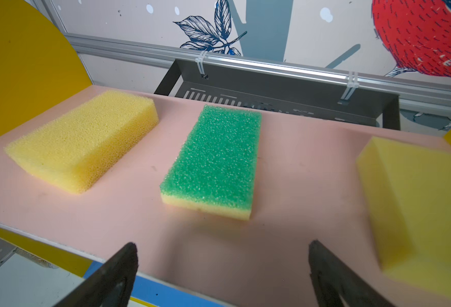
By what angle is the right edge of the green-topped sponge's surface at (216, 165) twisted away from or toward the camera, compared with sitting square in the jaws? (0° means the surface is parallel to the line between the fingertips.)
0°
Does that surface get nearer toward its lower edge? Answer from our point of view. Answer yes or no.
yes
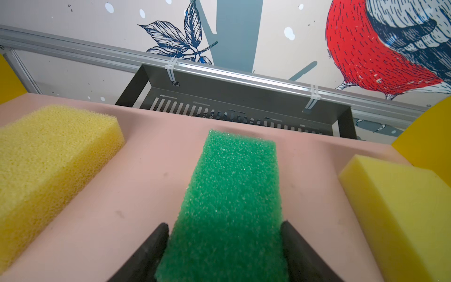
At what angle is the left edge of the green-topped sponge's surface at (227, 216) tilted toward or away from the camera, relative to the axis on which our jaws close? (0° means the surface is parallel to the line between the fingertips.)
6° toward the camera
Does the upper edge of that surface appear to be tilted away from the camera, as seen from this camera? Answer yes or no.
yes
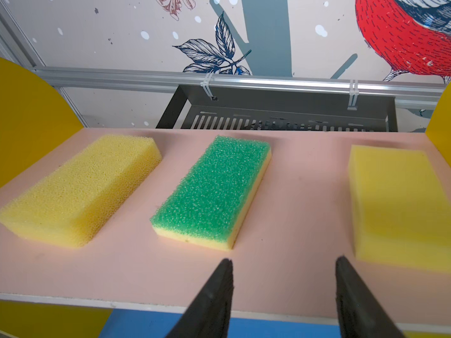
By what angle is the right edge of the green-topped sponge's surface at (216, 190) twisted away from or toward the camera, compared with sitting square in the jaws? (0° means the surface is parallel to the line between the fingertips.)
3° toward the camera
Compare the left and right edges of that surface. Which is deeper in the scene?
the left edge
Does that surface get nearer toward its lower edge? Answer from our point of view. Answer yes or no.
yes
